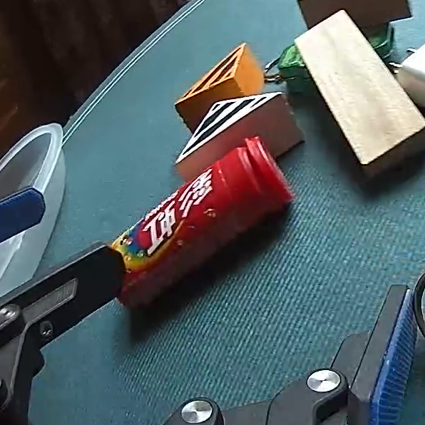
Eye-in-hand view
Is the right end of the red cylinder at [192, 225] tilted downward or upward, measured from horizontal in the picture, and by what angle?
38 degrees up.
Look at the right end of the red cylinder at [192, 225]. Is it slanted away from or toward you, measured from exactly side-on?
Toward.
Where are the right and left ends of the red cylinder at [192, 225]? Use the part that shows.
[276, 164] and [112, 290]
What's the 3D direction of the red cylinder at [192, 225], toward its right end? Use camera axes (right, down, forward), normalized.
x=0.80, y=-0.56, z=-0.22
